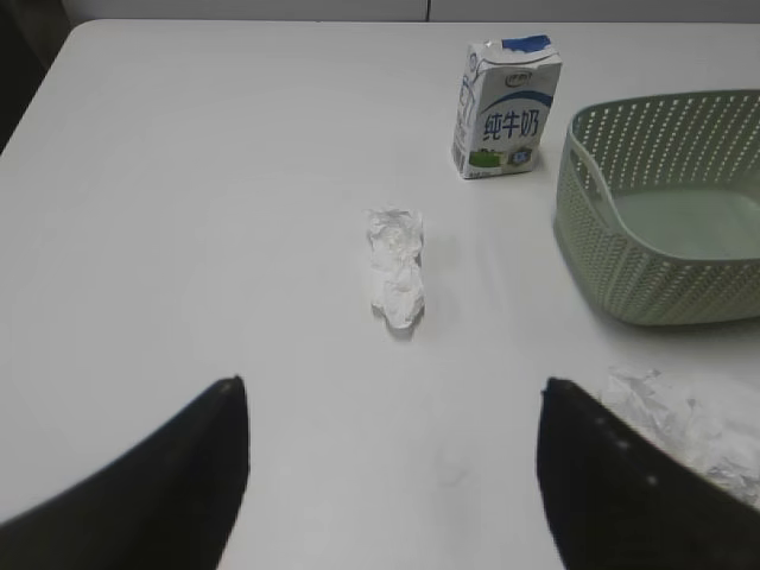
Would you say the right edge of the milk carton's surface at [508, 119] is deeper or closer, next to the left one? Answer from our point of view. Deeper
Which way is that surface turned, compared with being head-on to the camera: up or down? Down
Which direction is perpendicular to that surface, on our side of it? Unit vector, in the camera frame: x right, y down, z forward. [0.20, 0.69, -0.69]
